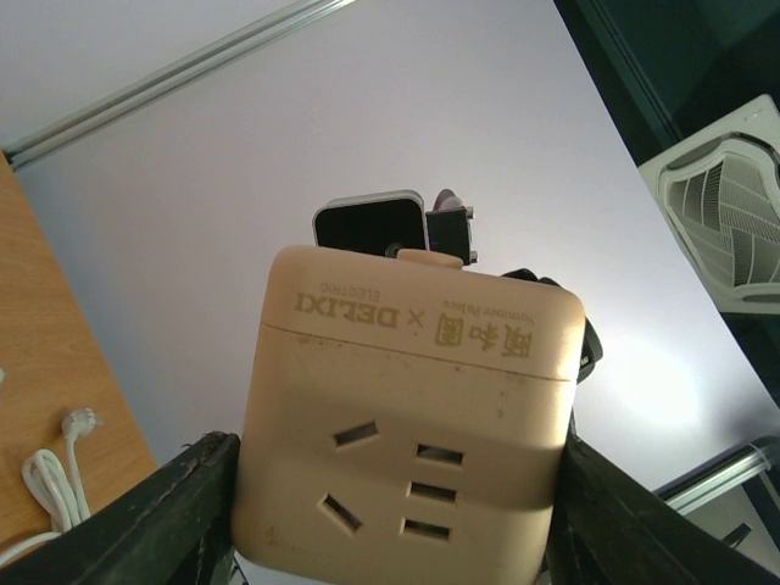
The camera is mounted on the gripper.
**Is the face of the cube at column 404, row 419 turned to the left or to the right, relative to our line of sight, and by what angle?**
Left by 2 deg

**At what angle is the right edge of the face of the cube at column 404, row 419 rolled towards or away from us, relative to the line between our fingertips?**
Towards by 4 deg

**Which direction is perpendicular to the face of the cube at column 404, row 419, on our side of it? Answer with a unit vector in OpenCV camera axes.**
x=-0.07, y=-0.04, z=-1.00

